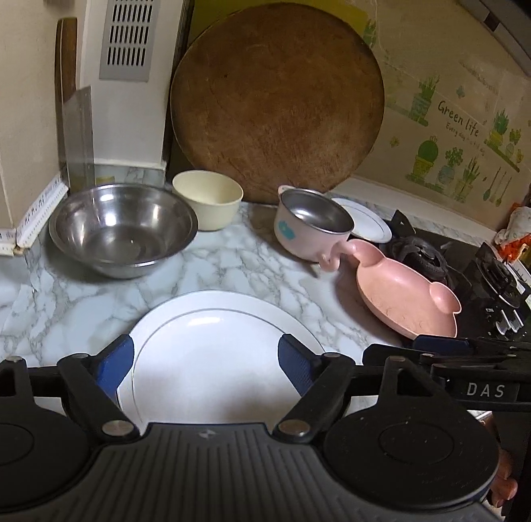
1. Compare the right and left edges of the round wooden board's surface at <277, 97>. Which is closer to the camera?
left
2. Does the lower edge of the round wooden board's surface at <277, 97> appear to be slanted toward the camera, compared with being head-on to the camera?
no
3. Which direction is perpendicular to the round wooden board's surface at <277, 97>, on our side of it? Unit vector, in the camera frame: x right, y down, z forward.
(0.22, 0.70, -0.68)
